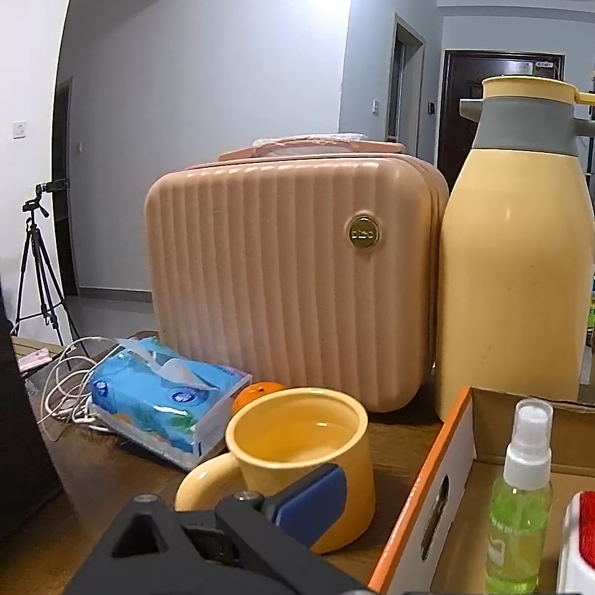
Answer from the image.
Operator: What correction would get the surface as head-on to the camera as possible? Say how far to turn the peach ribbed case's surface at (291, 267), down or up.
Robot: Turn it 14° up.
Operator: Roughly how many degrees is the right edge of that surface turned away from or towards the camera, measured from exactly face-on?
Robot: 28° towards the camera.
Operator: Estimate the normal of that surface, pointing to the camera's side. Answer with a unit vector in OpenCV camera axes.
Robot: [-0.44, 0.28, -0.85]
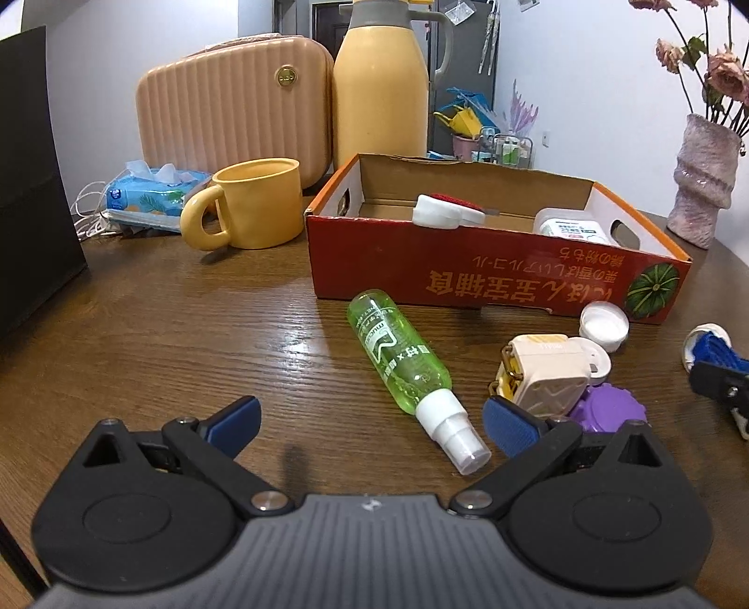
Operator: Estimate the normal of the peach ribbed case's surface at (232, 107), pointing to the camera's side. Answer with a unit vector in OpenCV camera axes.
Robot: [-0.01, 0.58, -0.81]
